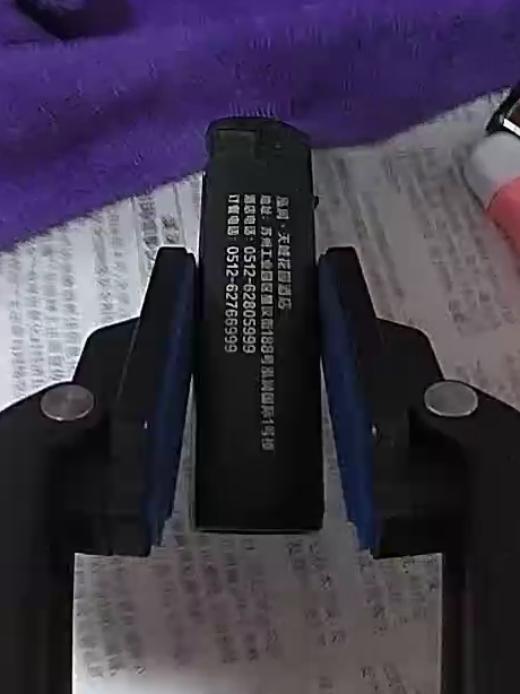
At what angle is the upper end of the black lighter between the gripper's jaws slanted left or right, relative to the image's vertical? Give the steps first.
Ends: upper [259, 119]; lower [258, 535]
Result: 0 deg
